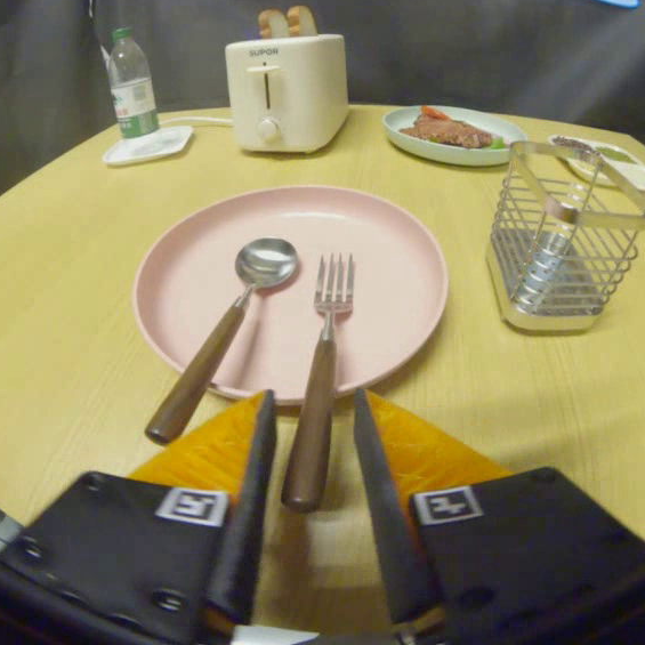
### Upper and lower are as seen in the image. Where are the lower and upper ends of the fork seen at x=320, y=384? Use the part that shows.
x=302, y=512 and x=337, y=253

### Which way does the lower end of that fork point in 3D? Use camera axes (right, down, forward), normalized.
(-0.07, 0.51, -0.86)

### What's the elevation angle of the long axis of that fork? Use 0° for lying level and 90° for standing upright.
21 degrees

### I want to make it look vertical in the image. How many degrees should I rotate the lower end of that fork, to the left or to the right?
turn it right by 8 degrees

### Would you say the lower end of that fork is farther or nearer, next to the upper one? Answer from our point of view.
nearer

